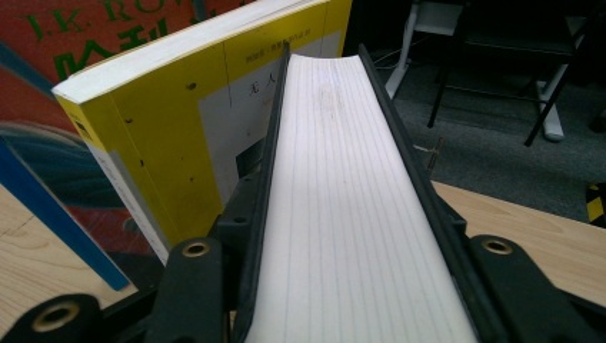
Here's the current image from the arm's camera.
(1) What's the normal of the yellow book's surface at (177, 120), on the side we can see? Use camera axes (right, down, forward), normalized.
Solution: [0.82, 0.43, -0.39]
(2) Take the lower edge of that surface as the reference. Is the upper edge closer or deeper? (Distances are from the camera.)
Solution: Closer
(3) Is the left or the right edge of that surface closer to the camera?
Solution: Left
